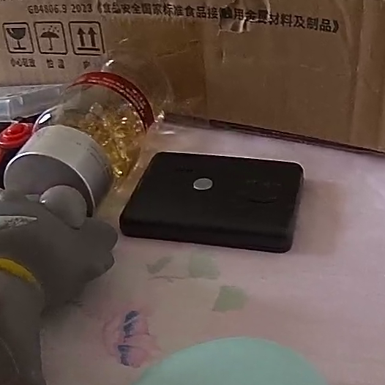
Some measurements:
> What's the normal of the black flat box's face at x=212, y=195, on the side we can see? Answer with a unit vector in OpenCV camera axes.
x=-0.07, y=-0.80, z=-0.60
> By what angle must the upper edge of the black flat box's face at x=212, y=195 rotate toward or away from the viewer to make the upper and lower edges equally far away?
turn it 53 degrees toward the viewer
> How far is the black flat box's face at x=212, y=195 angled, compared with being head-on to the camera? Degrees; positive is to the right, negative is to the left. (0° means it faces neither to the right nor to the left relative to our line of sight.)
-4
